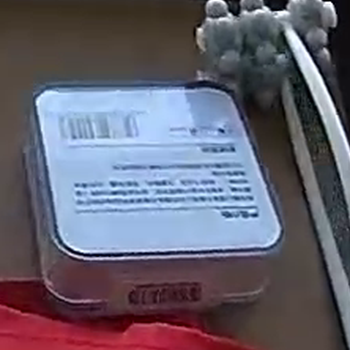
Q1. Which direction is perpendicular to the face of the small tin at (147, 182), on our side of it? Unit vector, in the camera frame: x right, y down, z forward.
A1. [0.16, -0.71, -0.69]

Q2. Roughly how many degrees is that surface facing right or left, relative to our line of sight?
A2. 11 deg right

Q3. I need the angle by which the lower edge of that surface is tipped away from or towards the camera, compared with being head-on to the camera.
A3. 45 deg towards the camera

